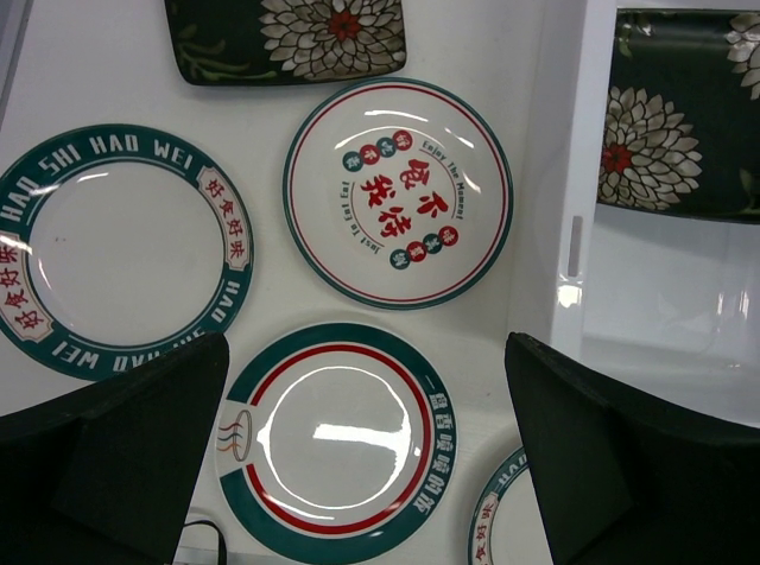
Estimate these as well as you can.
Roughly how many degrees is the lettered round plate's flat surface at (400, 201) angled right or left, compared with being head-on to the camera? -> right by 12°
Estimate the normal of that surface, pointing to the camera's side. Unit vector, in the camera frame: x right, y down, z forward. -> [0.16, -0.05, -0.99]
